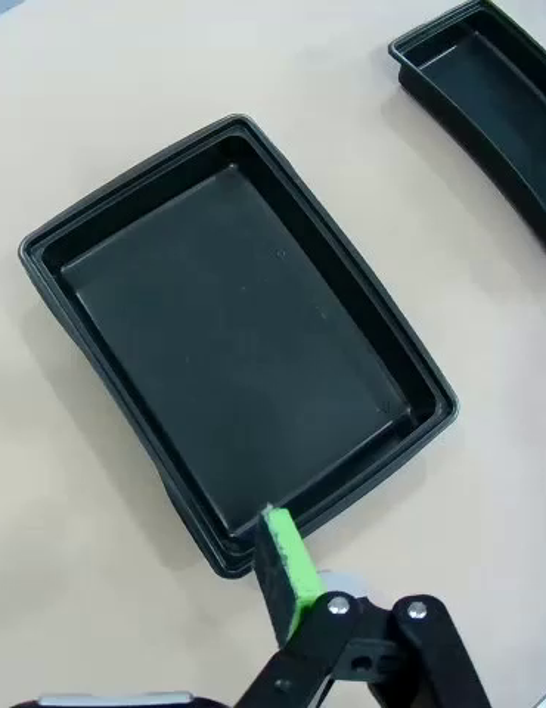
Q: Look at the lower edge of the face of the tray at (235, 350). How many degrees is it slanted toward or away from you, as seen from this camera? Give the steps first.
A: Normal (right, down, forward): x=0.16, y=-0.19, z=-0.97
Result: toward by 11°
